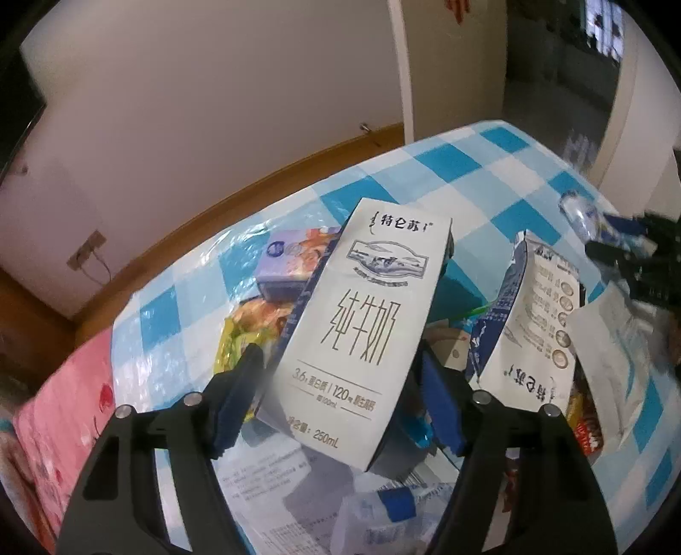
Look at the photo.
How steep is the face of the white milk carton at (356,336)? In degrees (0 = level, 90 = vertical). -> 6°
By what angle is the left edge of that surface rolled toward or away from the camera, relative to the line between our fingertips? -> Away by 6°
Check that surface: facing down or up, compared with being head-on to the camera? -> Up
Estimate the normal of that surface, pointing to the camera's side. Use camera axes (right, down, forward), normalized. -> x=-0.08, y=-0.52, z=-0.85
